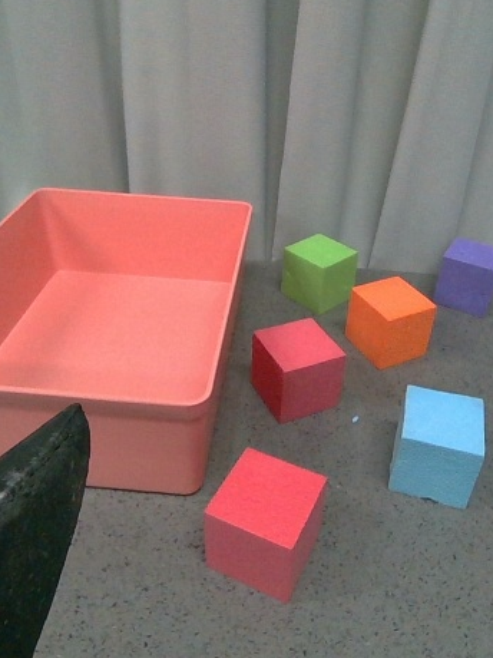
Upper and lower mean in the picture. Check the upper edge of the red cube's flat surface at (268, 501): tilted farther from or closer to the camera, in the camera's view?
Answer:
Farther
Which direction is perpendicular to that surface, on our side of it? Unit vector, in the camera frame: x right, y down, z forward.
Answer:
[0.03, -0.81, -0.59]
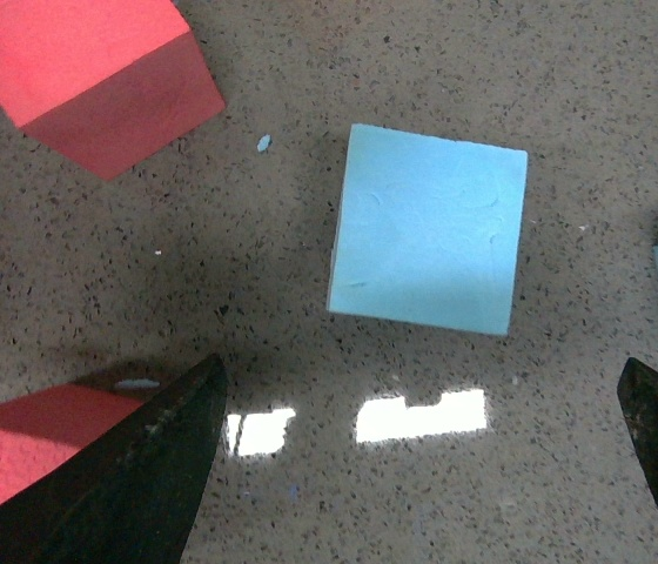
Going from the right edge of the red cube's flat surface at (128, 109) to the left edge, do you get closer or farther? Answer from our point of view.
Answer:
Closer
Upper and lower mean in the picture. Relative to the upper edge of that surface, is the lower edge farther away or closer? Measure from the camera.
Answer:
Farther away
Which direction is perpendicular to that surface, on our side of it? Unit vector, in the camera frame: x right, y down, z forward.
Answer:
[0.57, 0.82, -0.02]
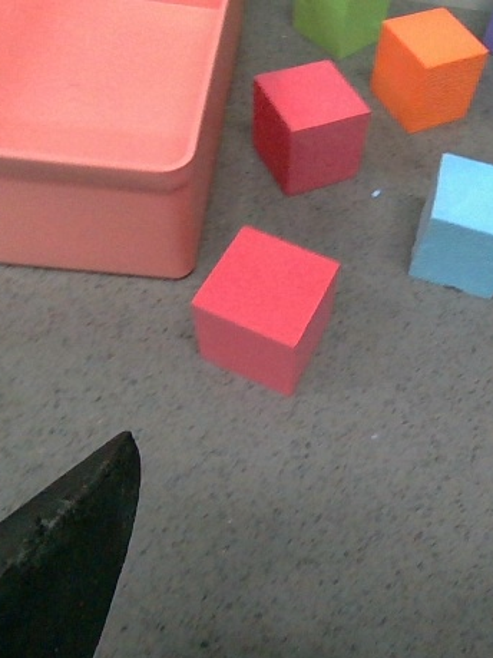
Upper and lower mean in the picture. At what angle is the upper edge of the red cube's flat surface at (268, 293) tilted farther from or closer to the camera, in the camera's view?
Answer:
35° farther
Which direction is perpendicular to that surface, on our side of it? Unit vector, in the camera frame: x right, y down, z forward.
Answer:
[0.00, -0.52, -0.86]
